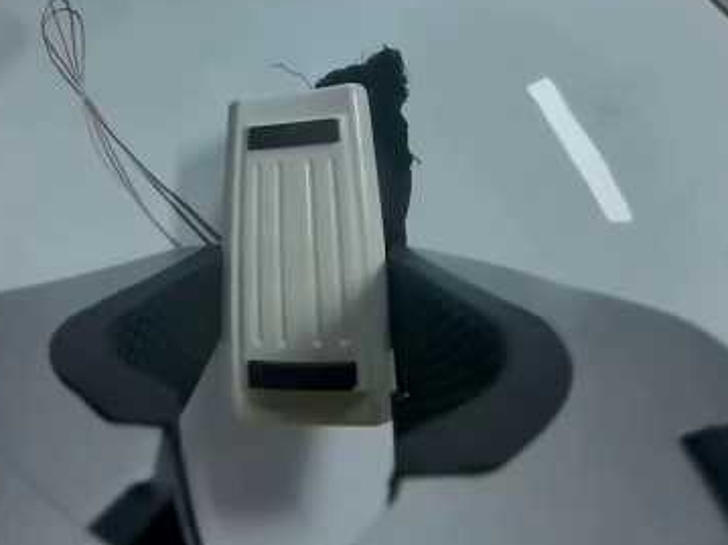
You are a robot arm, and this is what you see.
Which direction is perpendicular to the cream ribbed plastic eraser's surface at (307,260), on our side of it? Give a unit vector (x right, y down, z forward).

[0.05, 0.03, -1.00]

